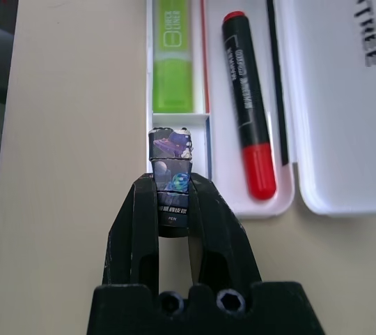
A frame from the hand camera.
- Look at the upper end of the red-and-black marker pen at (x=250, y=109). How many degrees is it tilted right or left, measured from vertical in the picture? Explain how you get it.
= Ends: upper (x=234, y=11); lower (x=264, y=199)
Result: 9 degrees left
